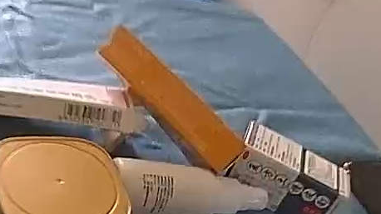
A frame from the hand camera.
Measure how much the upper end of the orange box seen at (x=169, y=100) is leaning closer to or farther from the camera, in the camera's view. 6 deg farther from the camera
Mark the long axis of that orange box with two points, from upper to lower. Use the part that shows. (x=107, y=34) and (x=230, y=167)
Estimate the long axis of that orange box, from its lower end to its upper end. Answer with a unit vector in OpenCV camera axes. (-0.67, -0.74, 0.06)
